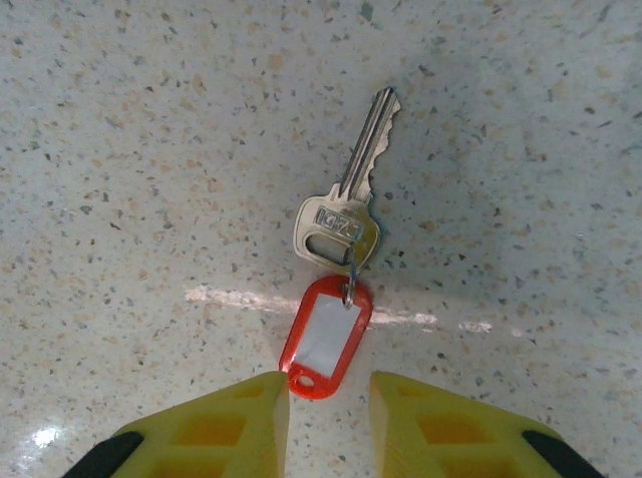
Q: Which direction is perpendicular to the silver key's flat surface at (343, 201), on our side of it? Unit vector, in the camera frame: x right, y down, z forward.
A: [-0.24, 0.27, -0.93]
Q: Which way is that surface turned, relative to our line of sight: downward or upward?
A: down
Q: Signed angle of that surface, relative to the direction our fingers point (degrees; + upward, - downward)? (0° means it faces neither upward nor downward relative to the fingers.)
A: 9
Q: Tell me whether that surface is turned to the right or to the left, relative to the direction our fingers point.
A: left
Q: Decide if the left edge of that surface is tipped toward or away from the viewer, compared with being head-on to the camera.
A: away
